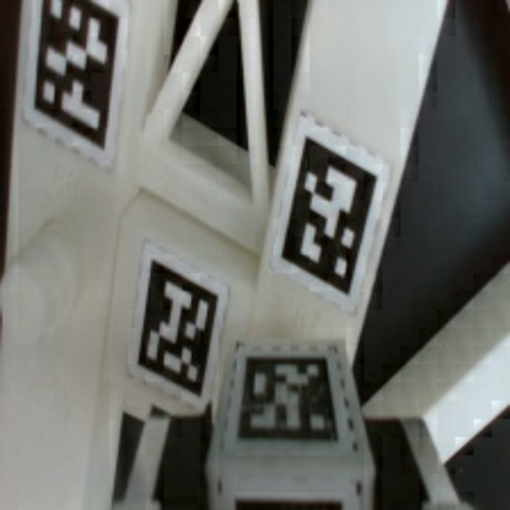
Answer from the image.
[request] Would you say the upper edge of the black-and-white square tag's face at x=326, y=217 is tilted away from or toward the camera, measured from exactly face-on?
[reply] toward
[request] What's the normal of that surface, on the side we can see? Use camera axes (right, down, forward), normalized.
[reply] x=-0.08, y=0.31, z=-0.95
